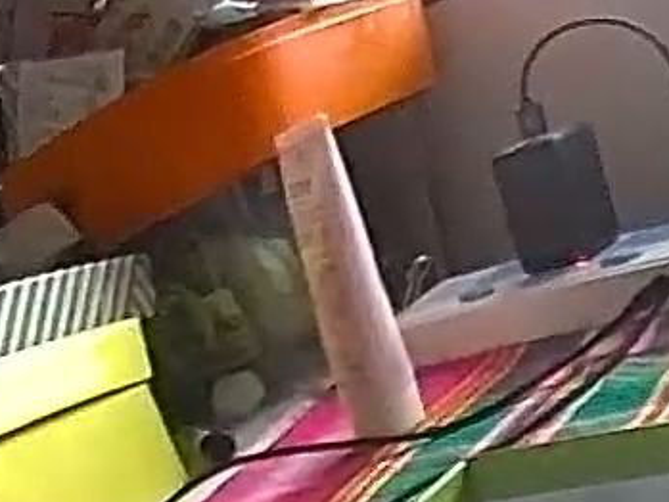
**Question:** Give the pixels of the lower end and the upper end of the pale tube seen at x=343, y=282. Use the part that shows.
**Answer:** x=394, y=444 and x=301, y=120

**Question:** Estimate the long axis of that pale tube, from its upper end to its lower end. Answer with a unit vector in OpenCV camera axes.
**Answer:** x=0.34, y=0.94, z=0.07

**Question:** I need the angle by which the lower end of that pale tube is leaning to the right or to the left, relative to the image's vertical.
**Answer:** 16° right.

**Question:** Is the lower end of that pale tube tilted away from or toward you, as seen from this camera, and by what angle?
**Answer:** 6° away.

